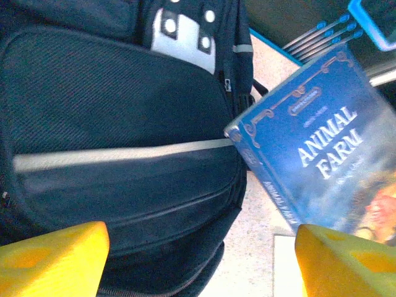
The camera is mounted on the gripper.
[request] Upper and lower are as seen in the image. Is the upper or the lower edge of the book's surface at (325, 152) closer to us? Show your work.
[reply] Normal (right, down, forward): [0.34, -0.15, -0.93]
Result: Lower.
